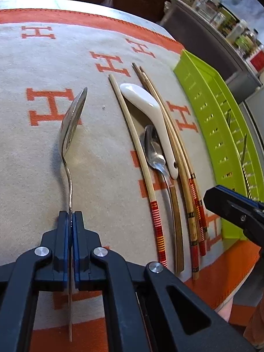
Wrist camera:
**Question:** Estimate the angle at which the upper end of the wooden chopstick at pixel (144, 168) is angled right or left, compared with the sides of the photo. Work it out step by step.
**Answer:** Ends: upper (109, 74); lower (163, 267)
Result: left by 16°

